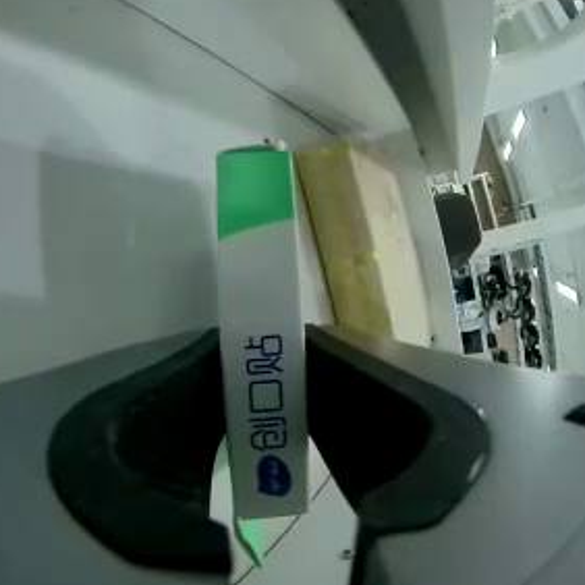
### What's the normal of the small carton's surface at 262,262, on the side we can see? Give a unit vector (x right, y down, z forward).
(0.13, 0.20, -0.97)

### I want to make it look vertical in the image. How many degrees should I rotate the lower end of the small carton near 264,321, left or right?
Turn it 3° left

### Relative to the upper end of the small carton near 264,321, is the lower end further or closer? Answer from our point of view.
Further

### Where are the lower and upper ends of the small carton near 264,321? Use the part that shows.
274,519 and 255,147

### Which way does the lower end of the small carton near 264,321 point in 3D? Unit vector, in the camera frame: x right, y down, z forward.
(0.04, 0.97, 0.23)

